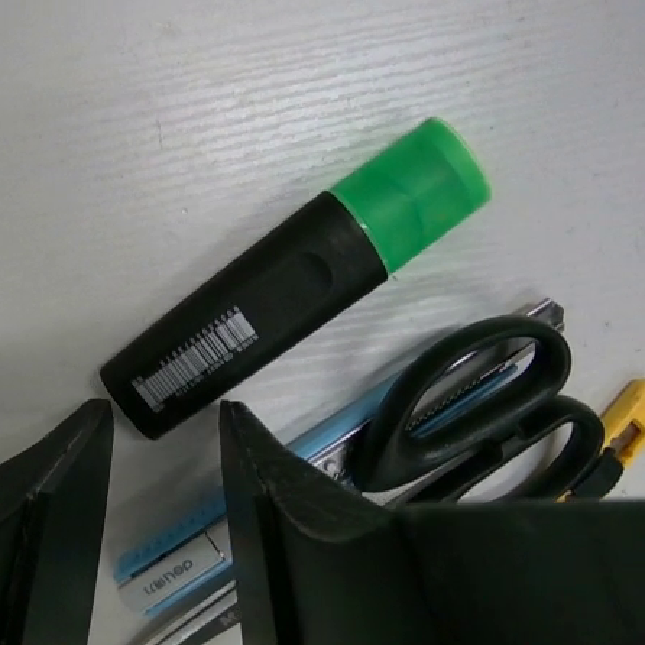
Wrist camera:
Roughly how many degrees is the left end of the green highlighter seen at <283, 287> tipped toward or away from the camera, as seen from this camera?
Toward the camera by 7 degrees
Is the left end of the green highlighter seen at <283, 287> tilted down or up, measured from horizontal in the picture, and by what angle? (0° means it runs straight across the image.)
Down by 37 degrees
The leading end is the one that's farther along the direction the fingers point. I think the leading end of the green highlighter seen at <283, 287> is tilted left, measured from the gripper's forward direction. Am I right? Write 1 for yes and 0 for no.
0
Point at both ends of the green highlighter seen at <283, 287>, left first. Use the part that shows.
<122, 410> and <467, 147>
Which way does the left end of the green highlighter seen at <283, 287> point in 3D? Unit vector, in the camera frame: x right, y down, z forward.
(-0.79, 0.60, -0.13)
